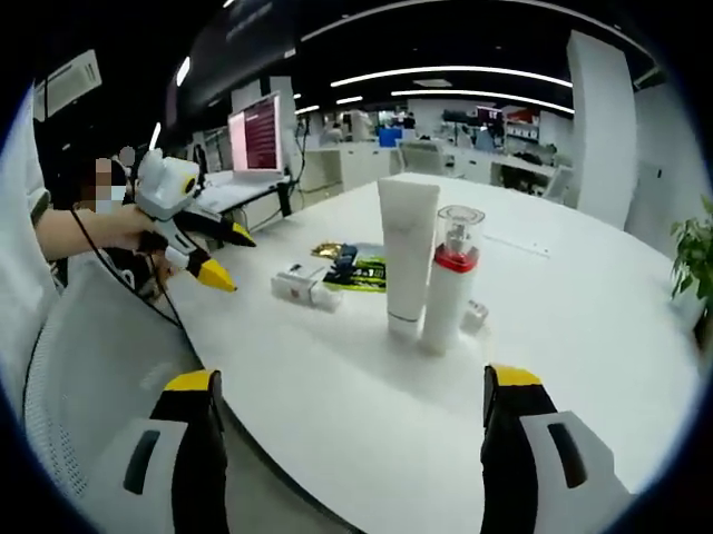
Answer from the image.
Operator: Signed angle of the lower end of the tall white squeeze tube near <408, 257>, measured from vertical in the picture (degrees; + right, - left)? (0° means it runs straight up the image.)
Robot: 0
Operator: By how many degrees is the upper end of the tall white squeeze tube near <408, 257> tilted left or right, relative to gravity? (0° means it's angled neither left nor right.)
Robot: left by 2°
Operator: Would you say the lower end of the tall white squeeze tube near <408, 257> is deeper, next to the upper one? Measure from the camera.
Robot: yes
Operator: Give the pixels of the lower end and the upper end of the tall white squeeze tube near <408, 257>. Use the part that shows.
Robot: <405, 336> and <406, 178>
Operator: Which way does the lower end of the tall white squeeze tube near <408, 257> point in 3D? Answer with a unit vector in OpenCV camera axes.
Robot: [0.09, 0.88, 0.47]
